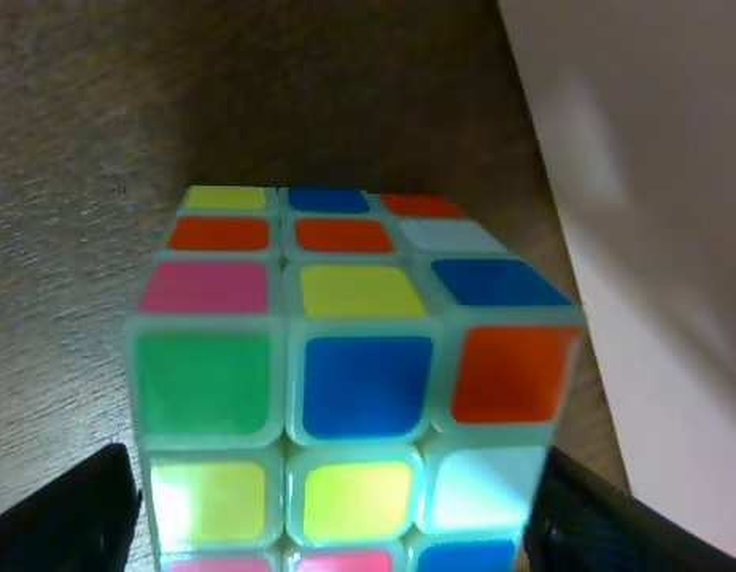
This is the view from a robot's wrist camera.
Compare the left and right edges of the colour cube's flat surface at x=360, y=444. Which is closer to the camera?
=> the left edge
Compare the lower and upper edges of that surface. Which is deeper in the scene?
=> the lower edge
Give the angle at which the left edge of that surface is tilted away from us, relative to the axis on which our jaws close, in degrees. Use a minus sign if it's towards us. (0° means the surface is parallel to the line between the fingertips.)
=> -7
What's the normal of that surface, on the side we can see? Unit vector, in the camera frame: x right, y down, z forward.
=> (0.18, 0.40, -0.90)
